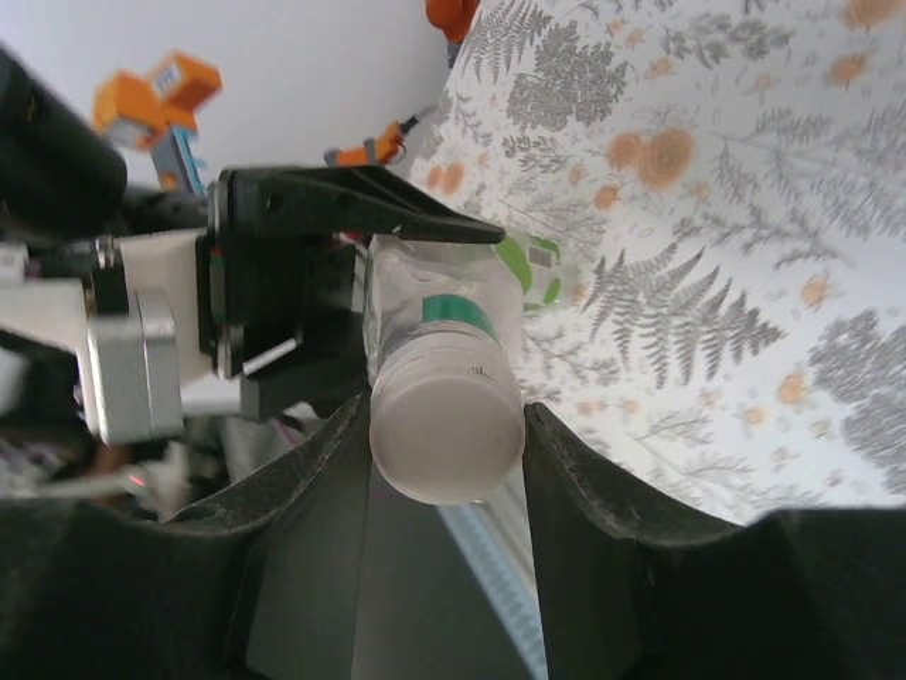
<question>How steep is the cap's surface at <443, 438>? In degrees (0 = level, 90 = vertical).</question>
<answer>64 degrees</answer>
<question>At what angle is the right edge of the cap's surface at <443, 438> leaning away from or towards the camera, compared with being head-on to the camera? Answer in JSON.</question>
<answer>{"direction": "towards", "degrees": 1}</answer>
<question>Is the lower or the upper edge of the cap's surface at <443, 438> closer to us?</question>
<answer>The upper edge</answer>
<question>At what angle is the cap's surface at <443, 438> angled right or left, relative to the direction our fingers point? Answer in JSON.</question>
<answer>{"direction": "right", "degrees": 1}</answer>
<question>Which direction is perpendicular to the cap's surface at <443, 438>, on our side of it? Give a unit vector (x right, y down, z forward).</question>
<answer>[0.01, 0.48, -0.88]</answer>
